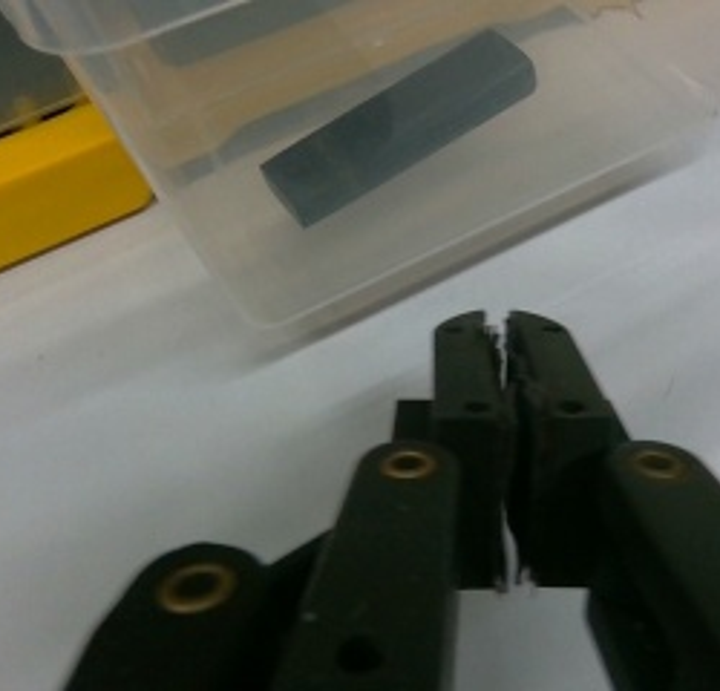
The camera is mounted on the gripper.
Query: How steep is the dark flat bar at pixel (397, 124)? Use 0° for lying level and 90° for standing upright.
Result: 5 degrees
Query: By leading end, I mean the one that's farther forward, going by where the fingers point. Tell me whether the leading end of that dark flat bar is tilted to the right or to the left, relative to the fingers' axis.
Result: right
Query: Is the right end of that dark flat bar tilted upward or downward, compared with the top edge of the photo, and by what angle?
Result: 31 degrees up
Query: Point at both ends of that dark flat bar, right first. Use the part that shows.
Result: (525, 48) and (276, 197)
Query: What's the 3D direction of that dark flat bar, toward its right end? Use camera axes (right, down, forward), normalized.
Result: [0.84, -0.55, 0.03]
